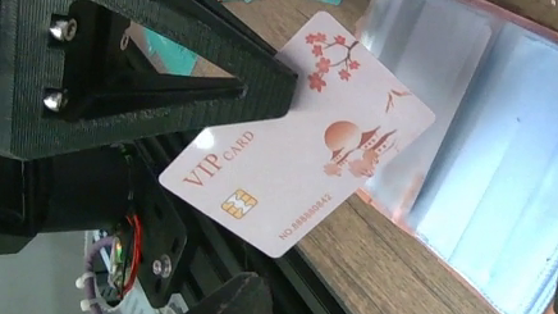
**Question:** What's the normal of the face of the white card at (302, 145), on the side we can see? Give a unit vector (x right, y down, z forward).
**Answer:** (-0.17, 0.48, -0.86)

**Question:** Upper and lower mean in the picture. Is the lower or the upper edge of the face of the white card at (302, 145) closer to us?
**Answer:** The upper edge

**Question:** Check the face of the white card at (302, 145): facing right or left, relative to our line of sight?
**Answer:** Left

